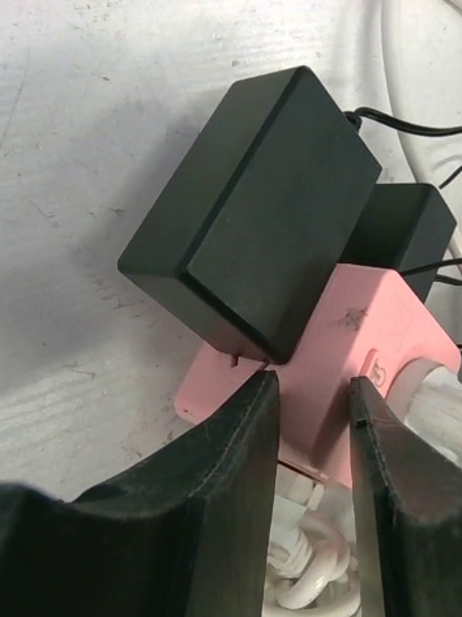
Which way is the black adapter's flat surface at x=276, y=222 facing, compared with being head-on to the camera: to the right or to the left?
right
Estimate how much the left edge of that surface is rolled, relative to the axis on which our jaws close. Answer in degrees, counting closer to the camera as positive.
46
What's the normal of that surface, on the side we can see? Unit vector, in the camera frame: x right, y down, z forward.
[0.58, 0.06, -0.81]
